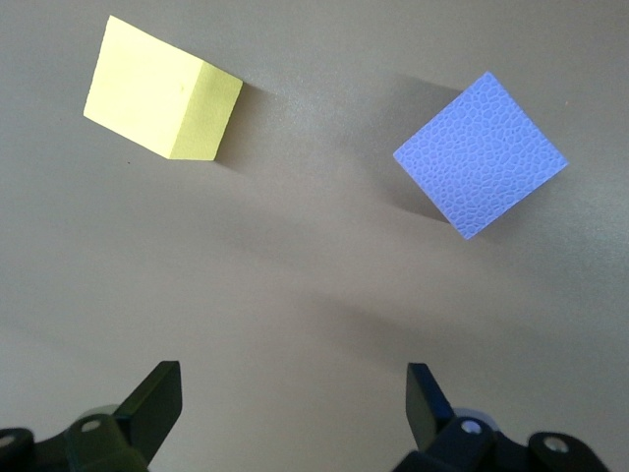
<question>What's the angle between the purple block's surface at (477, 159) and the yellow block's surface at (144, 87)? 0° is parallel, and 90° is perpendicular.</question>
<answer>3 degrees.</answer>
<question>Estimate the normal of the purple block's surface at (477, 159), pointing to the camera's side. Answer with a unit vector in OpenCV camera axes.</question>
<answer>(-0.23, 0.17, -0.96)</answer>
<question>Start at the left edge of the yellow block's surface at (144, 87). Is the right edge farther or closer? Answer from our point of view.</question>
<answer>Closer.</answer>
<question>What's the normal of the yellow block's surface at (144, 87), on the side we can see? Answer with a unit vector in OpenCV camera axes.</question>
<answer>(-0.19, 0.19, -0.96)</answer>
